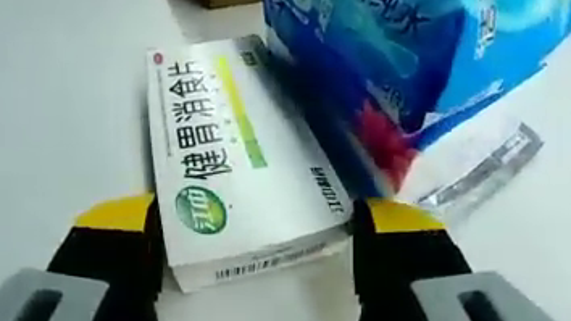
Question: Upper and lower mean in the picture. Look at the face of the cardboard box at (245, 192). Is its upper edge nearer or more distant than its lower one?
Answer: more distant

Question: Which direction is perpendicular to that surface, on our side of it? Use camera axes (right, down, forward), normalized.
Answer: [0.12, -0.59, -0.80]

